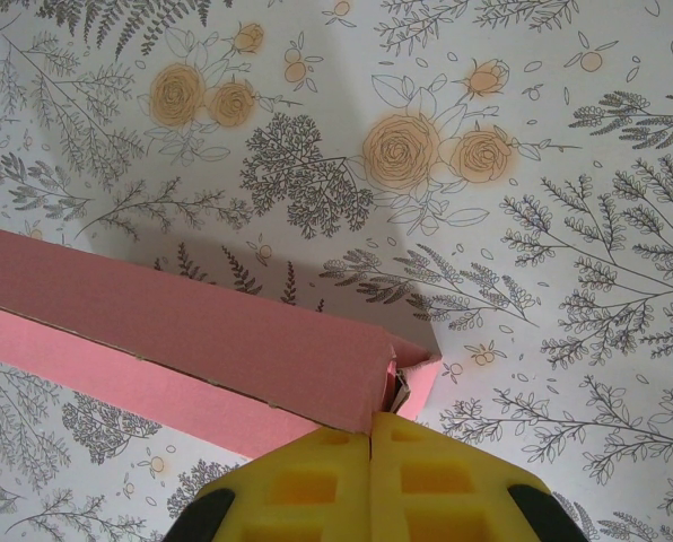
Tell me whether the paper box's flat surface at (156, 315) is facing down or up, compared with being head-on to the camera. up
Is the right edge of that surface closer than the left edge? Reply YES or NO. YES
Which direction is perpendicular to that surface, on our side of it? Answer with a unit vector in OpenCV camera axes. x=-0.10, y=-0.81, z=-0.58
